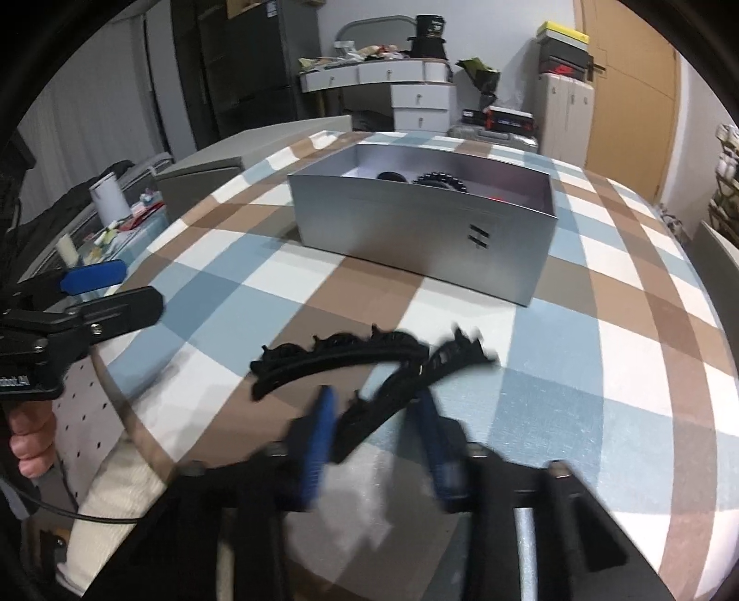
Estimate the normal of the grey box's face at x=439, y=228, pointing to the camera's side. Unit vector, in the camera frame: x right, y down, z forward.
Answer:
[-0.48, 0.63, -0.61]
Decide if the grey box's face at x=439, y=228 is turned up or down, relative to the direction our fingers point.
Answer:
Down
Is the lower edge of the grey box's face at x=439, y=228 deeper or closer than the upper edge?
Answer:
Deeper
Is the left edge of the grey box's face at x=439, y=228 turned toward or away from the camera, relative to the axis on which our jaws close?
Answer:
Away
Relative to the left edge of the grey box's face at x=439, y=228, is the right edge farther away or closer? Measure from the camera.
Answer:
Closer
